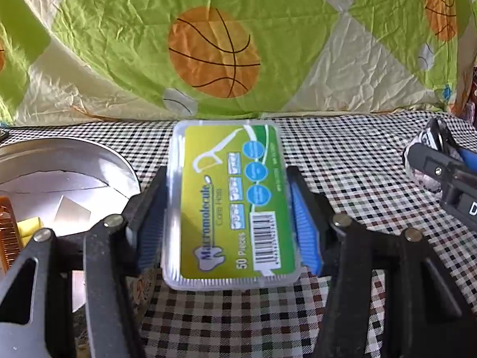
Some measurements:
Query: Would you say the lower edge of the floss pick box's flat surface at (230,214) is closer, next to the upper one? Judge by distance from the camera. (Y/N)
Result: Y
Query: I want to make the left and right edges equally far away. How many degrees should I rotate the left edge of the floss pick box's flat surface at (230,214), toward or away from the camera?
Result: Turn it 3 degrees away from the camera.
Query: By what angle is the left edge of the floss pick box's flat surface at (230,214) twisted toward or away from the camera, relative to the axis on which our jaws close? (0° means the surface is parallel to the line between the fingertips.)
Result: 2 degrees toward the camera.
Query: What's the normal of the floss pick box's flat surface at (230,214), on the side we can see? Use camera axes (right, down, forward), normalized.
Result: [0.08, -0.37, -0.92]
